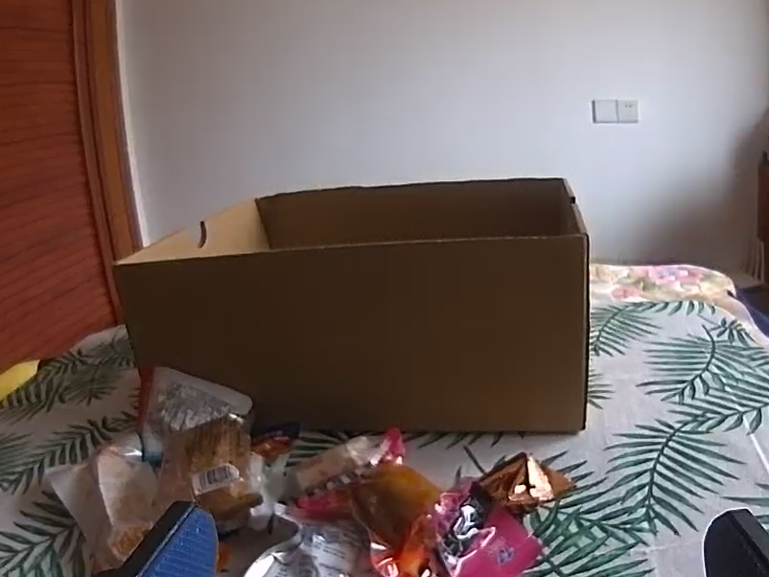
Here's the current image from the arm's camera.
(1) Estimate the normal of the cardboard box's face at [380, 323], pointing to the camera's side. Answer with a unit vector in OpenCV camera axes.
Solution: x=-0.23, y=0.36, z=-0.91
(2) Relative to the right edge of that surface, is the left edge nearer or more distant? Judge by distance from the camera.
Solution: More distant
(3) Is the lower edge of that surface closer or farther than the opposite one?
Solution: Farther
